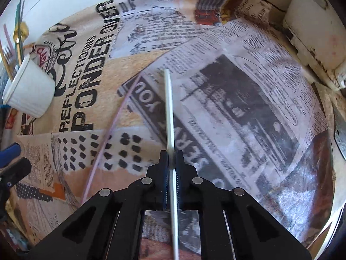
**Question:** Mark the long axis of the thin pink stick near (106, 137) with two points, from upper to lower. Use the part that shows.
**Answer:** (141, 72) and (82, 205)

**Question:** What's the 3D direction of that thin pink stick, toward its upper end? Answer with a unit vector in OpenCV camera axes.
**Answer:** [0.37, -0.90, 0.21]

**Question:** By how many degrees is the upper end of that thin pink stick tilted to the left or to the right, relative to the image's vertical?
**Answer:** to the right by 24 degrees

